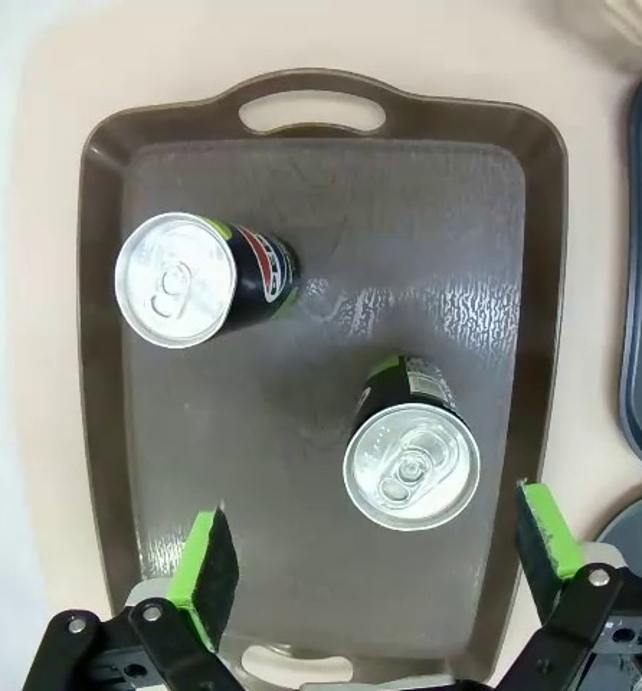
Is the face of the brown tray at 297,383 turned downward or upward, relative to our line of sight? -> Down
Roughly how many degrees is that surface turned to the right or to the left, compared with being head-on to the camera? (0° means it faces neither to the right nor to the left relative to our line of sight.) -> 12 degrees left
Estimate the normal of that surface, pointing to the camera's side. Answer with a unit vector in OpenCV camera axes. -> [-0.16, 0.16, -0.97]
